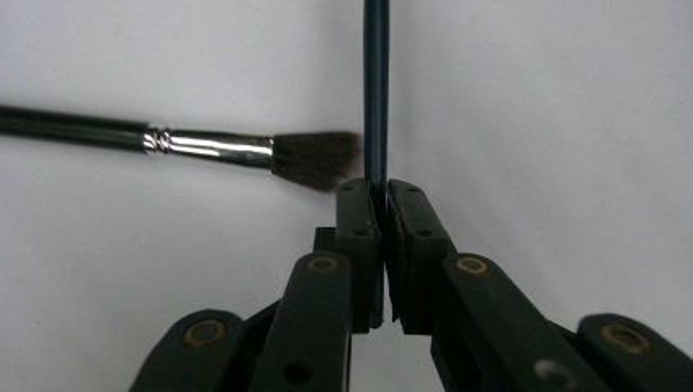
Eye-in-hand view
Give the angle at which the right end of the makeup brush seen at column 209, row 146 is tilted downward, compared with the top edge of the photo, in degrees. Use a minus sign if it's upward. 8
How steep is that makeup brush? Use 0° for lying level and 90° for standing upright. 3°.
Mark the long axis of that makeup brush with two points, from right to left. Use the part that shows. column 358, row 168 and column 0, row 116
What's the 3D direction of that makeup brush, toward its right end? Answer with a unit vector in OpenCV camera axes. x=0.99, y=0.15, z=-0.02
